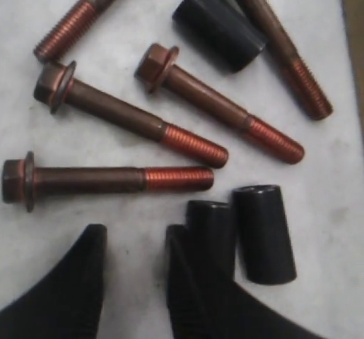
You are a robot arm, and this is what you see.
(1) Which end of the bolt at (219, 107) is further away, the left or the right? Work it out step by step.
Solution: Ends: left (143, 56); right (301, 160)
Axis, right to left (right, down, forward): x=-0.80, y=-0.47, z=-0.38
Result: right
